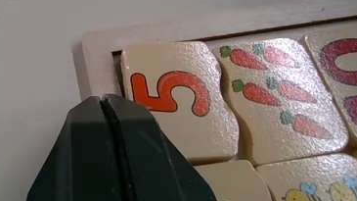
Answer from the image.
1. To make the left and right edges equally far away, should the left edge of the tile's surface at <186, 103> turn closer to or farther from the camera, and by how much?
Turn it farther from the camera by 15 deg.
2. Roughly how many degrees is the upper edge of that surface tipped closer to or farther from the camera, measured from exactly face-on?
Farther from the camera by 24 deg.
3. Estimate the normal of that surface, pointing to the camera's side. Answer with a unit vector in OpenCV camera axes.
(0.21, -0.41, -0.89)
